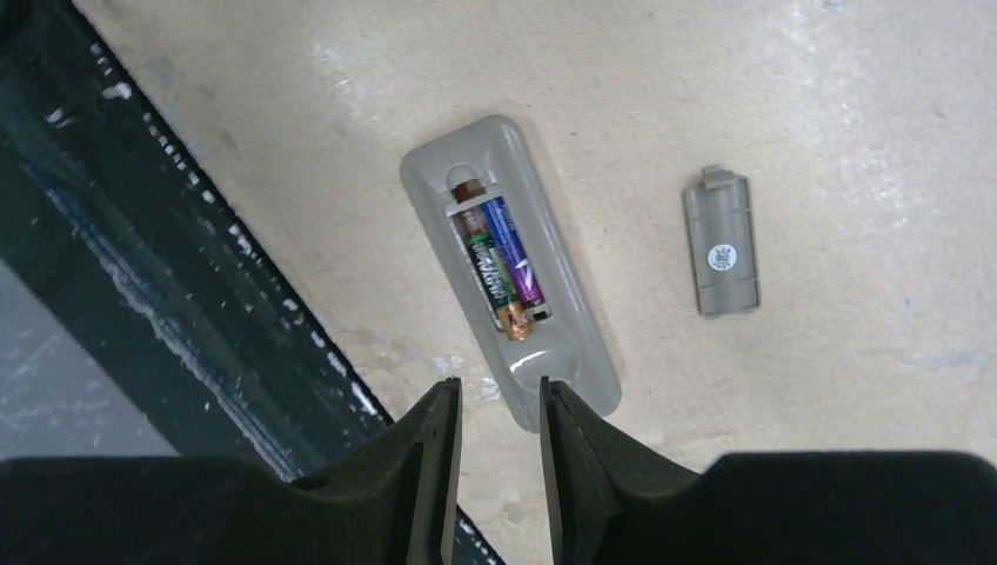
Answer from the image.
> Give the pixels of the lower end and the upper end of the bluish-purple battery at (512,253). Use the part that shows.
(534,305) and (490,200)
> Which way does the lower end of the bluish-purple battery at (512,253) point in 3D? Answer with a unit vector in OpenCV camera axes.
x=0.39, y=0.88, z=0.26
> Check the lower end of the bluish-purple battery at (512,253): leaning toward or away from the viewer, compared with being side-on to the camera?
away from the viewer
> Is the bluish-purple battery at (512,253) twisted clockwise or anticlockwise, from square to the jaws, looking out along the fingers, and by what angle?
25° anticlockwise
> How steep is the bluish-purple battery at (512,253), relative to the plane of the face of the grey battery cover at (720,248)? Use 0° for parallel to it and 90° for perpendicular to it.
1°
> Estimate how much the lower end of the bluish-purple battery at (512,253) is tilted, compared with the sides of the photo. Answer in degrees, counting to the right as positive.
23
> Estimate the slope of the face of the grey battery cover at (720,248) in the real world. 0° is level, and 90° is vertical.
1°
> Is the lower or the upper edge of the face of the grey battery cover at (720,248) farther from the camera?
the lower edge
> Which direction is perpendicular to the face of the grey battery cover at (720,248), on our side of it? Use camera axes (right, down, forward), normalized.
x=-0.13, y=0.35, z=-0.93
